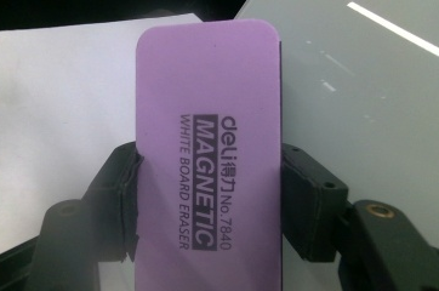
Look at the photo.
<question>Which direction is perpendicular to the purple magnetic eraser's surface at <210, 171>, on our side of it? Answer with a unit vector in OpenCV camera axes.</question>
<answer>(0.00, 0.00, -1.00)</answer>
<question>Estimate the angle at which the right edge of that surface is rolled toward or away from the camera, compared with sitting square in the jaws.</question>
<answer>8 degrees toward the camera</answer>
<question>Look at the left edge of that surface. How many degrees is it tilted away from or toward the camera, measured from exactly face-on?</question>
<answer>2 degrees away from the camera</answer>
